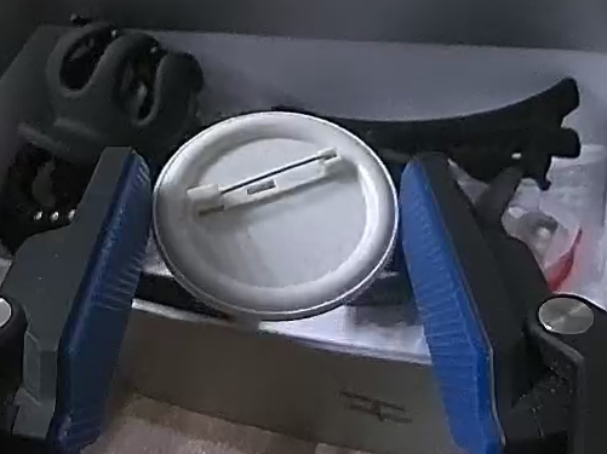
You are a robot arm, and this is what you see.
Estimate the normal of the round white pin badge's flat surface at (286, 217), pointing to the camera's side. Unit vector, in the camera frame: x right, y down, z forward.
x=-0.02, y=-0.40, z=-0.92
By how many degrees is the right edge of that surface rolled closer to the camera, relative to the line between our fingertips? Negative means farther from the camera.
3
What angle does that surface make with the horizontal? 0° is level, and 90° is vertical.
14 degrees.
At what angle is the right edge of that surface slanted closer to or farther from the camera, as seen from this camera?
3 degrees closer.
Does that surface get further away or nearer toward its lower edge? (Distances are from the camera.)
Nearer.
